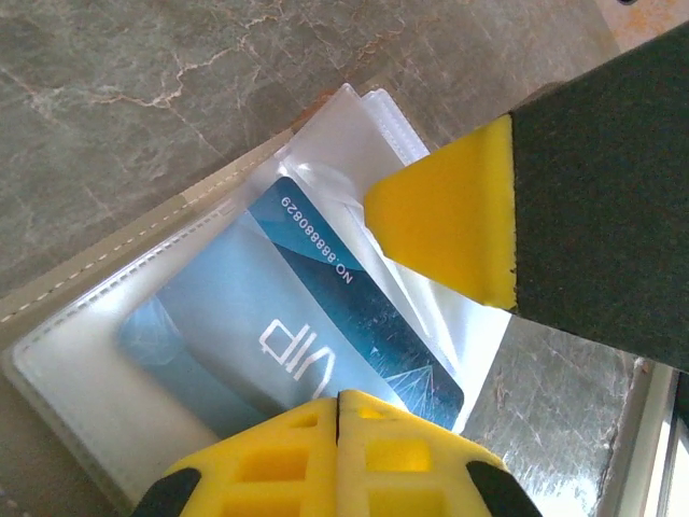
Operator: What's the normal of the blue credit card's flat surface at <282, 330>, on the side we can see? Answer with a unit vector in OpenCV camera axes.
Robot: (0.56, -0.19, -0.81)
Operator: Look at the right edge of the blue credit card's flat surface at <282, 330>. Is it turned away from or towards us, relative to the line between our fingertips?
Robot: away
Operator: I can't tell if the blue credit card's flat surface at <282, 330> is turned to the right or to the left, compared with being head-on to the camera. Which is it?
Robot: right
